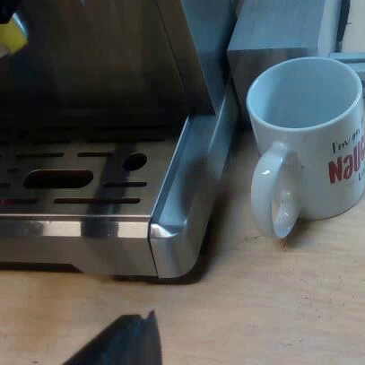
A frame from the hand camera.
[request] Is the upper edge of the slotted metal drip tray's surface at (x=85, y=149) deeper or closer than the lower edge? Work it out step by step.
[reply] Normal (right, down, forward): [-0.28, -0.68, -0.68]
Result: Deeper
